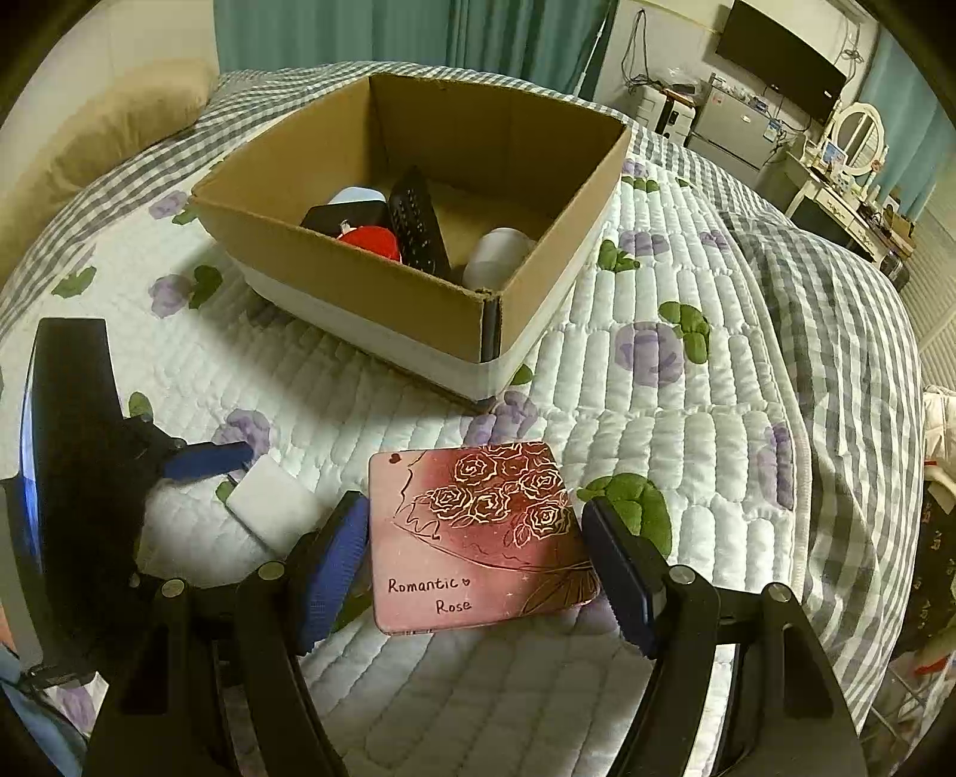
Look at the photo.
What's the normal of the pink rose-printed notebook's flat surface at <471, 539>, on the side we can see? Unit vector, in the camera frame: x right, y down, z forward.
(0.08, -0.73, -0.68)
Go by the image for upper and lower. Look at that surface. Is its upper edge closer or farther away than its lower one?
farther away
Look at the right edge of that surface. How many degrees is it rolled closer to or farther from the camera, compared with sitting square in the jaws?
4° farther
